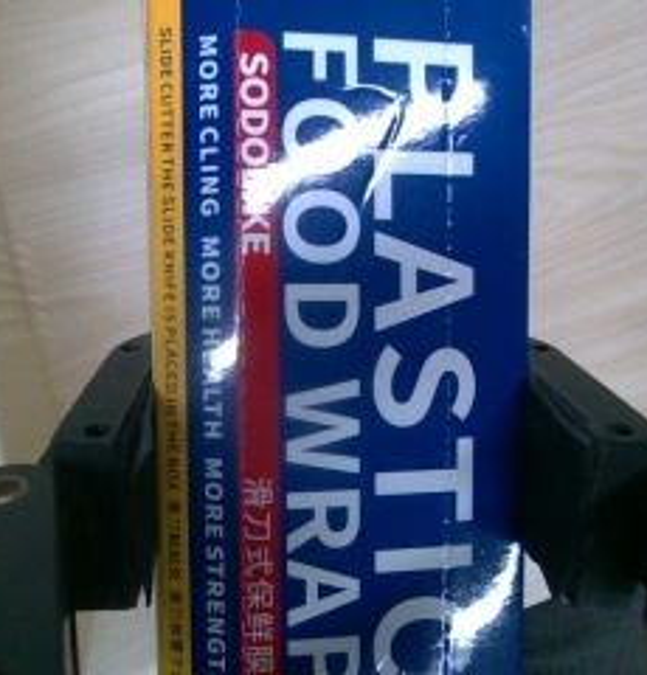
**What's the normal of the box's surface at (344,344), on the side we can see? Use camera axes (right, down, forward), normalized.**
[0.19, 0.04, -0.98]

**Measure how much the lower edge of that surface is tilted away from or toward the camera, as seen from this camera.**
3° away from the camera.

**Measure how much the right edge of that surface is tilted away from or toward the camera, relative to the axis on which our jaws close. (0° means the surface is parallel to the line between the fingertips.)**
6° away from the camera.

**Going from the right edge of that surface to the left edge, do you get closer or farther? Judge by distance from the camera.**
Closer.

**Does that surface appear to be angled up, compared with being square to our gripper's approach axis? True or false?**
True.

